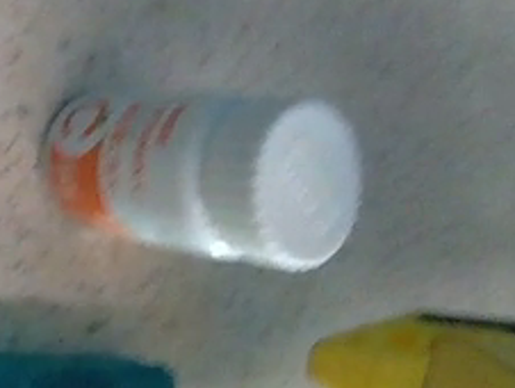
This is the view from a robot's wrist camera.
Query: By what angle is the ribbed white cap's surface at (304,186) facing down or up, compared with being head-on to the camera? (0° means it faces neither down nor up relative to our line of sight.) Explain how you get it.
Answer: Normal (right, down, forward): [0.76, 0.08, -0.64]
Result: 7 deg down.
